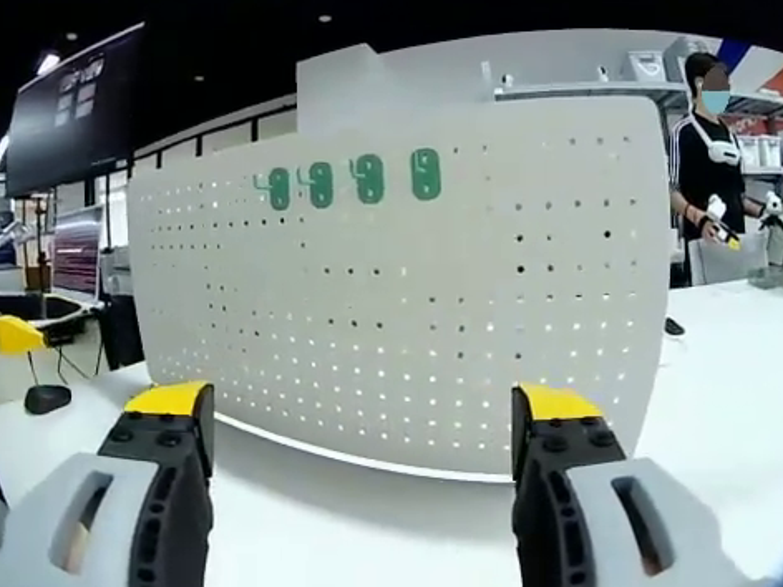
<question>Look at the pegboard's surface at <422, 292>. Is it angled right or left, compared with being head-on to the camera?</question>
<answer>left</answer>
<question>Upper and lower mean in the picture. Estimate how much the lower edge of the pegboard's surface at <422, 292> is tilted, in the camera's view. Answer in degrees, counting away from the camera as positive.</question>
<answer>13</answer>
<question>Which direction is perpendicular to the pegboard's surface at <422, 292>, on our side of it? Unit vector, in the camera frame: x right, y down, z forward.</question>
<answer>x=-0.32, y=0.22, z=-0.92</answer>
